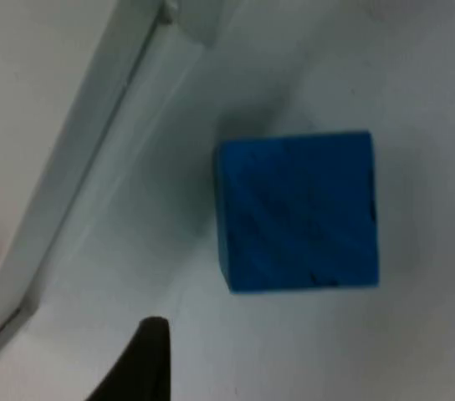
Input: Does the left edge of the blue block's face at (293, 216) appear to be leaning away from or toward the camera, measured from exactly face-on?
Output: Toward the camera
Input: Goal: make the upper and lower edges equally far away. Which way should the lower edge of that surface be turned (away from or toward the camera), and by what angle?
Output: Turn it 5 deg toward the camera
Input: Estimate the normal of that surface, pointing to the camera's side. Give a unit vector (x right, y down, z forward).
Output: [0.09, 0.06, -0.99]
